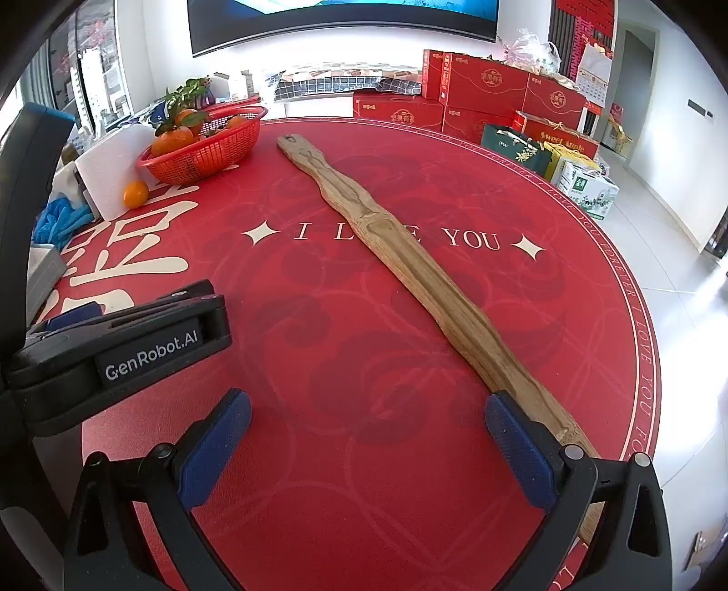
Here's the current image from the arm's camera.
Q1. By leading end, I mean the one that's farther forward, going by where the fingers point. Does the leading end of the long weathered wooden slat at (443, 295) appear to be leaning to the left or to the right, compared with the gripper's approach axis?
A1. To the left.

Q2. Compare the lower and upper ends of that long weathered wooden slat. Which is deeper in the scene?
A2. The upper end.

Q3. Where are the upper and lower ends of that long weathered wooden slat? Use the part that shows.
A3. (277, 139) and (584, 469)

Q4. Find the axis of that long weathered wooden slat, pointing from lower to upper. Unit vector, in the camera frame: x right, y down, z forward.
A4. x=-0.51, y=-0.67, z=0.54

